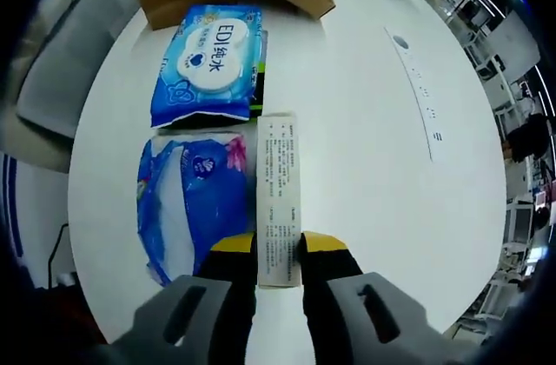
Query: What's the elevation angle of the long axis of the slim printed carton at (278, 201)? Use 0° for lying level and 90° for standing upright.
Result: 8°.
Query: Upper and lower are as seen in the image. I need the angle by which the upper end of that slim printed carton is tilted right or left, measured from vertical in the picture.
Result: 0°.
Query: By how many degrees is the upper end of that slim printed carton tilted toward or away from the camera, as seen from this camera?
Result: 10° away from the camera.
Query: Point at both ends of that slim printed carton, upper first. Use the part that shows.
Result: (278, 113) and (278, 288)
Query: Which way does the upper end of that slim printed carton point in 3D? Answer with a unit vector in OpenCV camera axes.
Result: [0.00, -0.97, 0.24]
